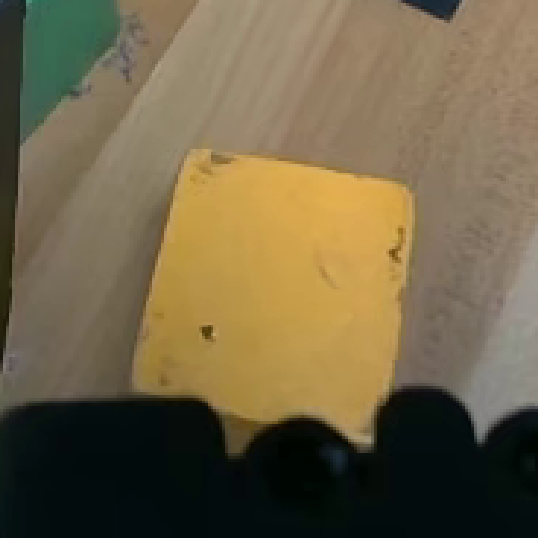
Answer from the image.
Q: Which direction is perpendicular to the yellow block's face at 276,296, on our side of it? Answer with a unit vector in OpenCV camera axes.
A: x=0.05, y=-0.29, z=-0.96
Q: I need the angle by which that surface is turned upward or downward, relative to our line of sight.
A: Up by 15 deg.
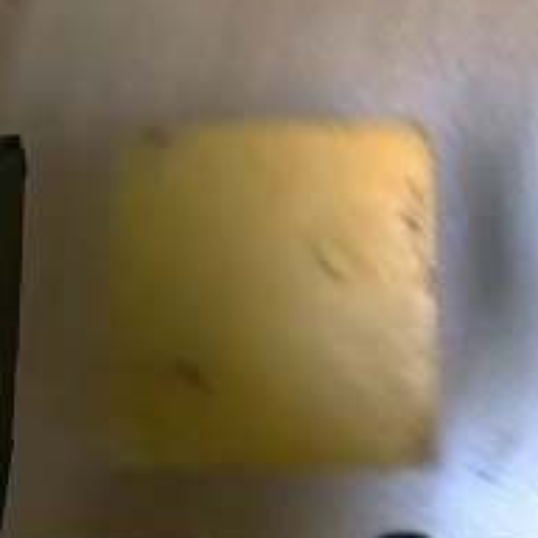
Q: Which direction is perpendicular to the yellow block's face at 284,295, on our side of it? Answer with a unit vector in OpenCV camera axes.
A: x=0.03, y=0.00, z=-1.00
